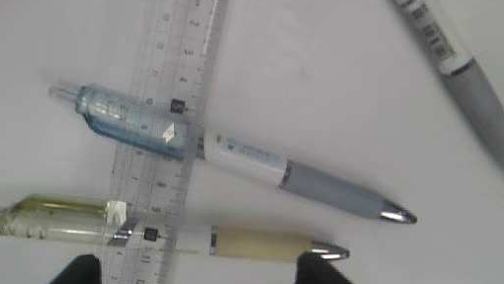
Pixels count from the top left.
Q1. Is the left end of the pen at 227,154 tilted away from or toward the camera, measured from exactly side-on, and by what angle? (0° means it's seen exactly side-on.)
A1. 6° toward the camera.

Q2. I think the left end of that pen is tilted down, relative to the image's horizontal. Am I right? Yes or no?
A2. No.

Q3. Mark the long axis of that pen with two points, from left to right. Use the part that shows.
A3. 49,93 and 416,220

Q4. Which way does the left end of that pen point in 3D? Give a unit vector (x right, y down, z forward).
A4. (-0.94, -0.33, -0.12)

